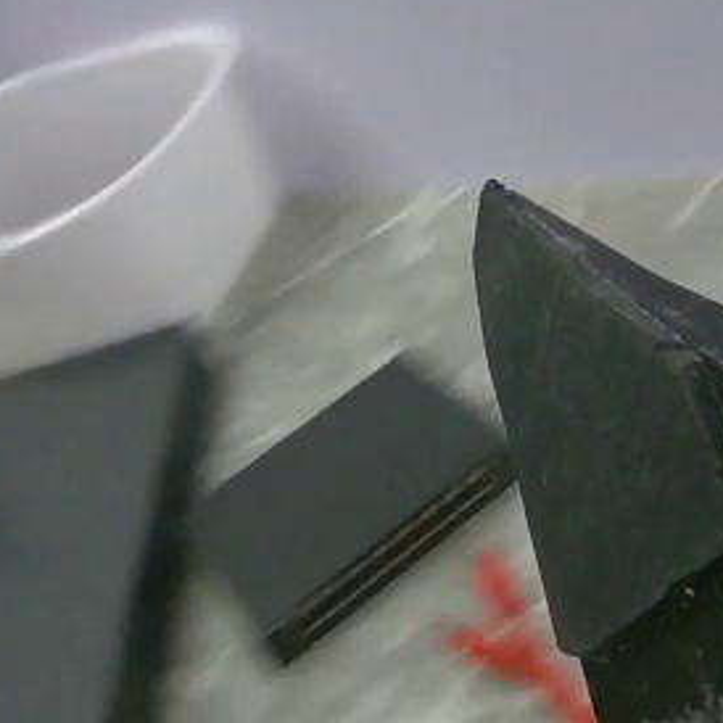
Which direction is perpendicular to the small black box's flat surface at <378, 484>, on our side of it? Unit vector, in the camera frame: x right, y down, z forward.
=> x=-0.27, y=-0.73, z=-0.62
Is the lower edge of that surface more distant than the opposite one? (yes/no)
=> no
